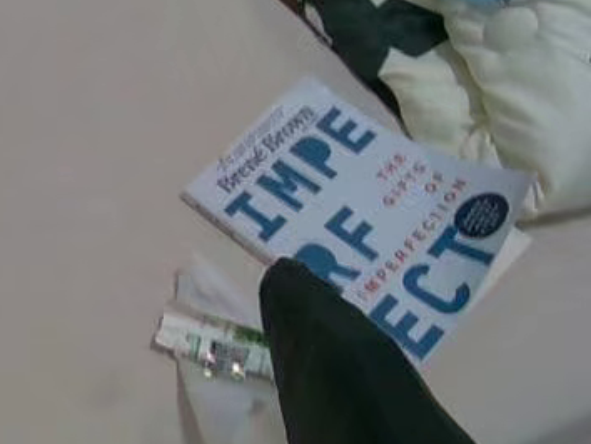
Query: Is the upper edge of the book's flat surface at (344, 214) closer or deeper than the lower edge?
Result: Deeper.
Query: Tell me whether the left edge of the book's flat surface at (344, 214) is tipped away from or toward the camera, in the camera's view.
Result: Toward.
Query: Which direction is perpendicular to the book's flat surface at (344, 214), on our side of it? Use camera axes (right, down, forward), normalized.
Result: x=0.11, y=-0.53, z=-0.84
